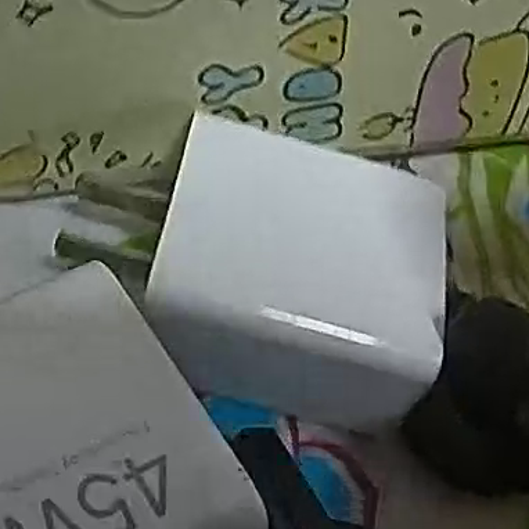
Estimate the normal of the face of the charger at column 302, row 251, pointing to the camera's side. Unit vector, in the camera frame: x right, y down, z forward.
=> (0.26, -0.54, -0.80)
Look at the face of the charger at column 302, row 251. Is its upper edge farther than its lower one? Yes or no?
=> yes
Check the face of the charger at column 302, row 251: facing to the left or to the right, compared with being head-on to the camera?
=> right
